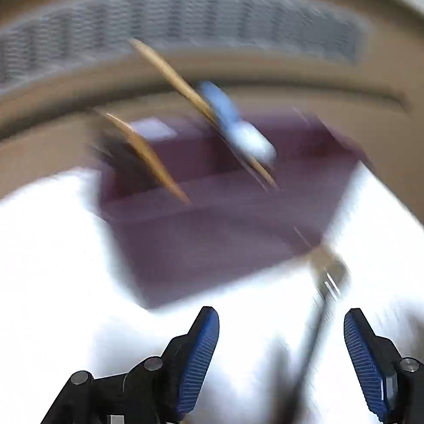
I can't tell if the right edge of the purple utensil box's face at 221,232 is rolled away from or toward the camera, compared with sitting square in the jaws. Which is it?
Away.
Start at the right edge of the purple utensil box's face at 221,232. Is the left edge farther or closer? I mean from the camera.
Closer.
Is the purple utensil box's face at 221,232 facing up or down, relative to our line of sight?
Down.
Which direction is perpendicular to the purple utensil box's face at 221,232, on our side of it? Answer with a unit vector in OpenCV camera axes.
x=0.33, y=0.65, z=-0.69
